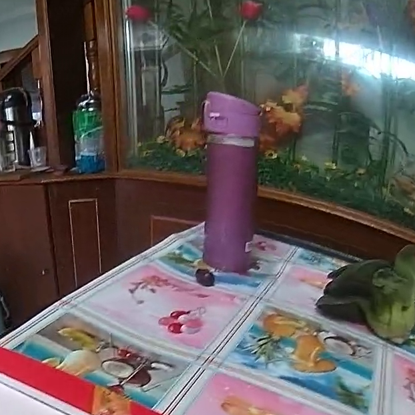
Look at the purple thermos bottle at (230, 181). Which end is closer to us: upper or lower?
upper
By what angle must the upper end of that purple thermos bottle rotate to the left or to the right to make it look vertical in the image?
turn it left by 2 degrees
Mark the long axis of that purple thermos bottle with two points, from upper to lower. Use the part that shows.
(232, 94) and (225, 270)
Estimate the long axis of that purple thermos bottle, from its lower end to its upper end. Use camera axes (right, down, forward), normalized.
[0.06, -0.97, -0.22]
